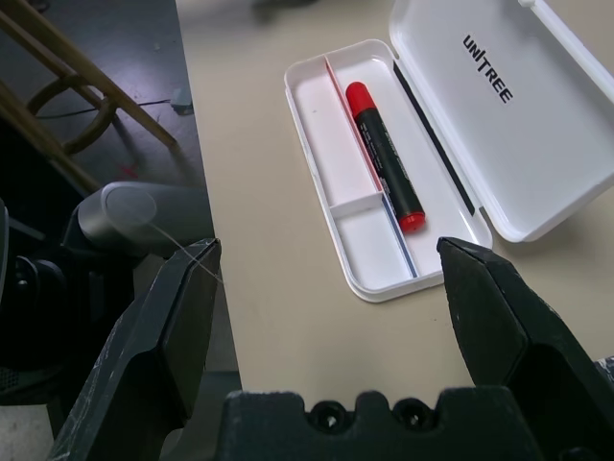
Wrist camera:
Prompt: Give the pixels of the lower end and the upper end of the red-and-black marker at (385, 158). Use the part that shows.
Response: (416, 231) and (352, 82)

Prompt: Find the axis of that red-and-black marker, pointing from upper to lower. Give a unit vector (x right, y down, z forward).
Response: x=0.24, y=0.87, z=-0.44

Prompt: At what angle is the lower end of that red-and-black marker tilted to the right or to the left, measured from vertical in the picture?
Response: right by 23 degrees

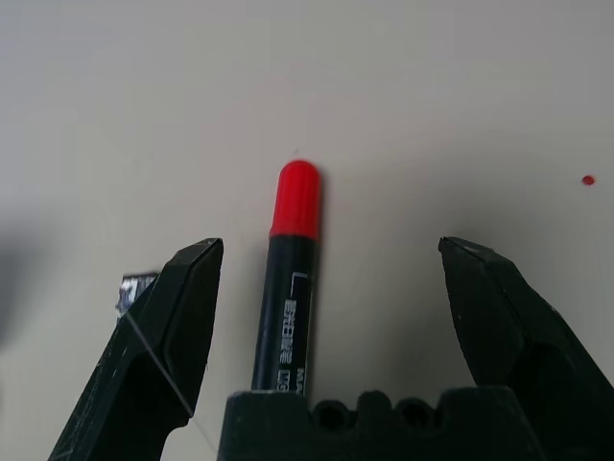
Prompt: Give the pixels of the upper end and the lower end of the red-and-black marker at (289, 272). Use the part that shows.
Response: (301, 160) and (277, 392)

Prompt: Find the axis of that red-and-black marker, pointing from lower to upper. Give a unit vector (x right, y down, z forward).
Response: x=0.08, y=-0.92, z=0.38

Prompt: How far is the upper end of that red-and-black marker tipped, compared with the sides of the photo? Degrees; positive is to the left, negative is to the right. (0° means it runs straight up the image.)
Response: -6

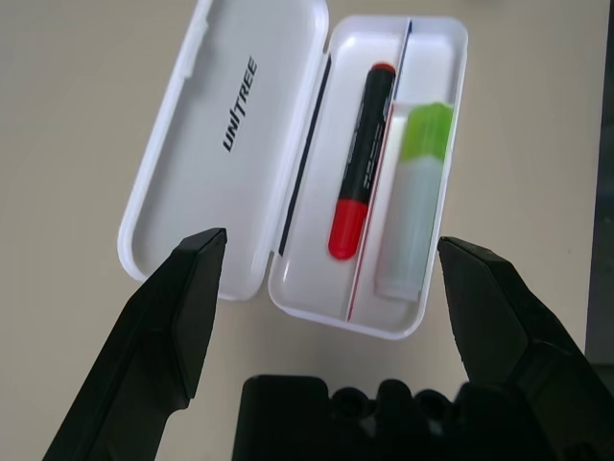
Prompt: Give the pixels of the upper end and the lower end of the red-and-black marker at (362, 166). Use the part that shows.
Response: (385, 63) and (340, 259)

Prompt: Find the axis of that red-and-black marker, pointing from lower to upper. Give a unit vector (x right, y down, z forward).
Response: x=0.24, y=-0.95, z=0.21

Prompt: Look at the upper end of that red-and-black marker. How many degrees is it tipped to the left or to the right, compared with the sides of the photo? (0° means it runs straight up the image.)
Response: right by 13 degrees

